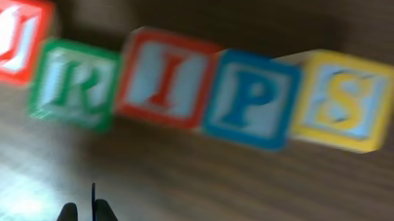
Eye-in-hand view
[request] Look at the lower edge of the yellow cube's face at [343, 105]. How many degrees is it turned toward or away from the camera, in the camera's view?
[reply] 0 deg
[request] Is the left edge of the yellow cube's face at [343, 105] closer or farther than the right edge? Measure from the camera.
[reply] Closer
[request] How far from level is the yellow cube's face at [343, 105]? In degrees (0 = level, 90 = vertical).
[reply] 2 deg
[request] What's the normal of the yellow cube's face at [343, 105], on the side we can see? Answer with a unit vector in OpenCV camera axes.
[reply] [0.28, 0.00, -0.96]
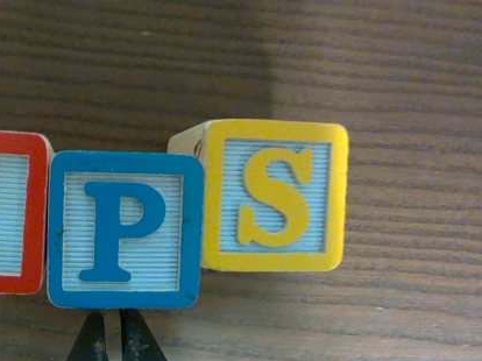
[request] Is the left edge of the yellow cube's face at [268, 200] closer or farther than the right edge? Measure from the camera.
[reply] Closer
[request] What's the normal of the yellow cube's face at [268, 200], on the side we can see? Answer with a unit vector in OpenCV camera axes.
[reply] [0.42, -0.01, -0.91]
